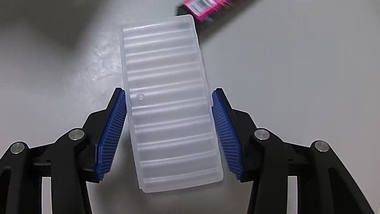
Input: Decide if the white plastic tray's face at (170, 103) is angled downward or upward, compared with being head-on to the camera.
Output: Up.
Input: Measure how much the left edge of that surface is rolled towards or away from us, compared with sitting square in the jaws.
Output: 0°.
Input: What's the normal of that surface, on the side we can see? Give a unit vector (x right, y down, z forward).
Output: (0.09, -0.14, -0.99)
